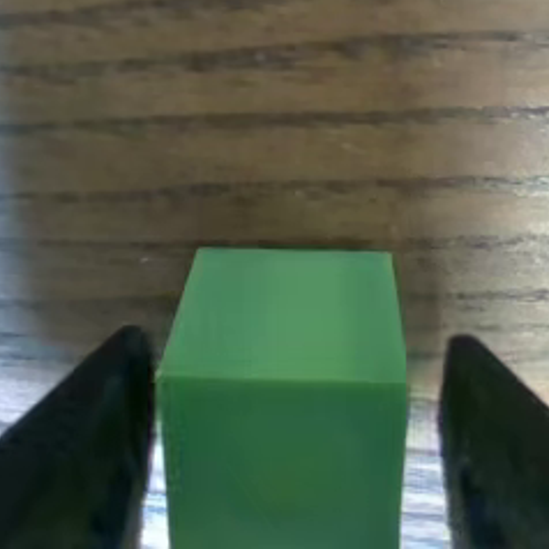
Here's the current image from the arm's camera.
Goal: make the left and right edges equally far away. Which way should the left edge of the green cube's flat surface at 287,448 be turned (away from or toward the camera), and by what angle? turn it 1° away from the camera
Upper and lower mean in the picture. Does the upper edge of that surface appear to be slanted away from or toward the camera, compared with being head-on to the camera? toward
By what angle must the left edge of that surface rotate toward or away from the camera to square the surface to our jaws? turn it 2° away from the camera
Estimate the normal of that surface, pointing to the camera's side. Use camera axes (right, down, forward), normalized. [0.00, 0.45, -0.89]
